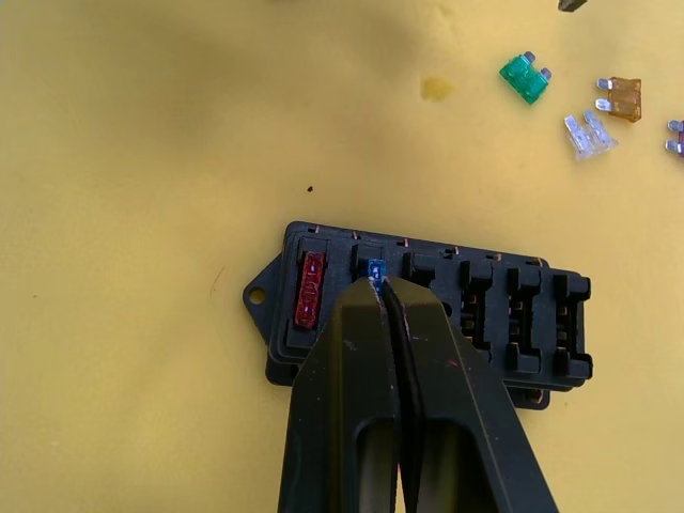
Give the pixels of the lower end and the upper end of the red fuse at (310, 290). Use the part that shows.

(304, 328) and (316, 252)

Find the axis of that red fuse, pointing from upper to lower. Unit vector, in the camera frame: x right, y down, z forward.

(-0.13, 0.95, -0.27)

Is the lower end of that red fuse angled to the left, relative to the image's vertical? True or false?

True.

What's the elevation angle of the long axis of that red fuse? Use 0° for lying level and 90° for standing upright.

5 degrees.

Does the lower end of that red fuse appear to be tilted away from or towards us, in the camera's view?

Towards.

